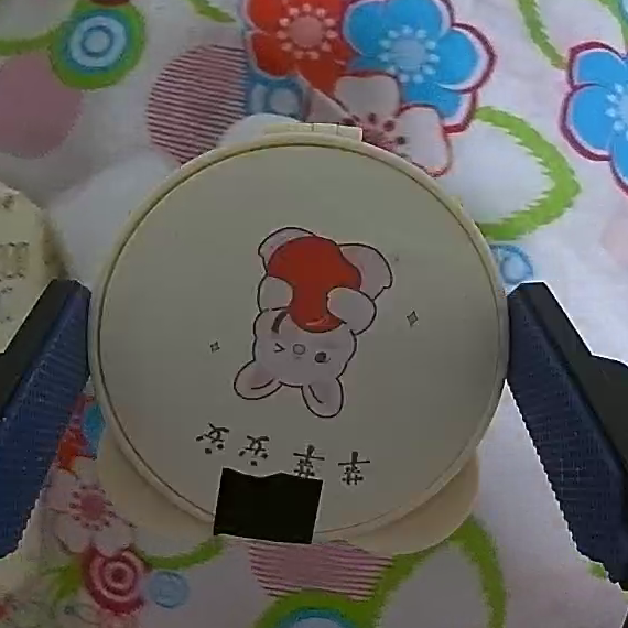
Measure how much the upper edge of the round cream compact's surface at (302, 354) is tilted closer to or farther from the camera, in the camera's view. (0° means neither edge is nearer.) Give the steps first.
Normal (right, down, forward): (0.02, 0.08, -1.00)
Result: closer to the camera by 8 degrees
